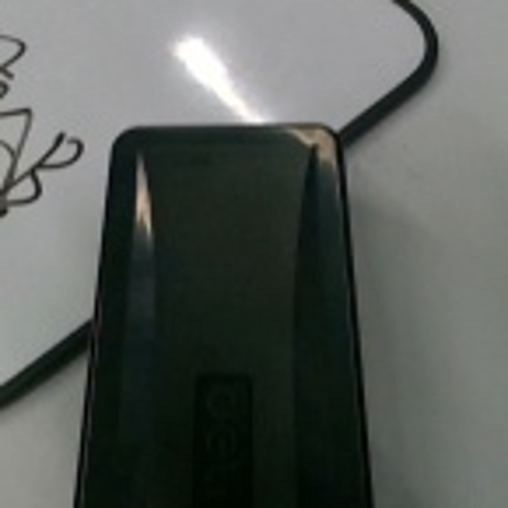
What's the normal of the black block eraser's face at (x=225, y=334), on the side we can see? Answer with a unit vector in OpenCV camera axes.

x=-0.04, y=-0.39, z=-0.92

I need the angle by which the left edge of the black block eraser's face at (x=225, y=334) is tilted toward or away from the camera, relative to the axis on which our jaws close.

Away from the camera by 5 degrees.

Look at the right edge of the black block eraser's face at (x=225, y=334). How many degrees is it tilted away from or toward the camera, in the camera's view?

Toward the camera by 4 degrees.

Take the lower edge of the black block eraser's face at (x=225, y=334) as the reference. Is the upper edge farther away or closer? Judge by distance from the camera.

Farther away.

